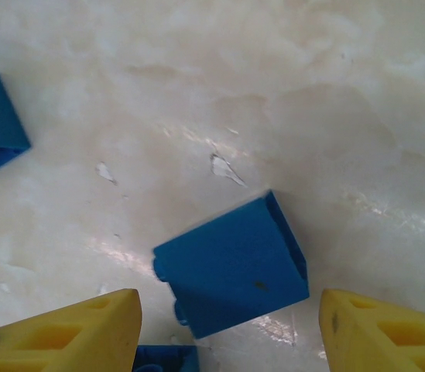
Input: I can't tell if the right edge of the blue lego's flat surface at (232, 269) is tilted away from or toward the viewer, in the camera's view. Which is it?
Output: Toward
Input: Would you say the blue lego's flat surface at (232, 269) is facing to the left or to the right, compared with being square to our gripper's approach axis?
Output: Left
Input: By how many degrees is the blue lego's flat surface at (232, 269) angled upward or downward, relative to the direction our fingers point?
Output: 21° up
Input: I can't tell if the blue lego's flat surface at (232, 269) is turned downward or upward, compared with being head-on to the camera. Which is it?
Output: Down
